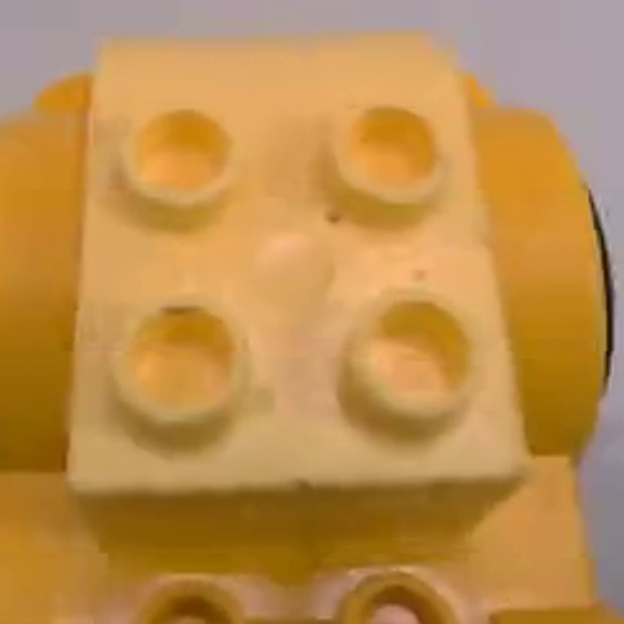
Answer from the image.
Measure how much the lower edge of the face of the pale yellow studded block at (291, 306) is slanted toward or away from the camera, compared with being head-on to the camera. Toward by 19 degrees.
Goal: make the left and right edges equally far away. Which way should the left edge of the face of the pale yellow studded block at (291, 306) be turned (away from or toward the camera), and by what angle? Turn it away from the camera by 3 degrees.
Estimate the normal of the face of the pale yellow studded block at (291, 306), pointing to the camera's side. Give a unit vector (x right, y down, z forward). [0.08, -0.31, -0.95]
